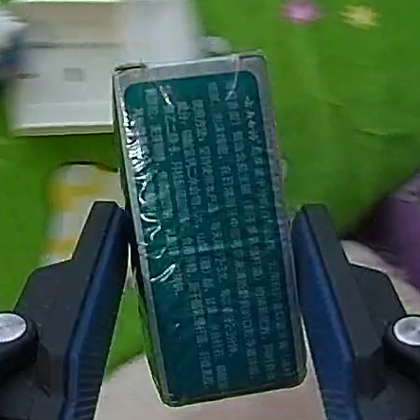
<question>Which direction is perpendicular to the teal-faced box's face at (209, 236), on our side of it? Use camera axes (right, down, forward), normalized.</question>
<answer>(0.14, 0.07, -0.99)</answer>
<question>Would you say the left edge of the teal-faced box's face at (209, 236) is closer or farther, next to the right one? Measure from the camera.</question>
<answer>closer</answer>
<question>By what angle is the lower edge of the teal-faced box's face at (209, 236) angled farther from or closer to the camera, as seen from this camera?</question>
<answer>farther from the camera by 7 deg</answer>
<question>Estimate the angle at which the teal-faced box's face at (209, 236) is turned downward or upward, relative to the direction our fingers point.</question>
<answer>upward by 25 deg</answer>
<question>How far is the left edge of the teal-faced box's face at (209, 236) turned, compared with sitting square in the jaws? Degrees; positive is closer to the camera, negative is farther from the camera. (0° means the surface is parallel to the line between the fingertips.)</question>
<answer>7</answer>
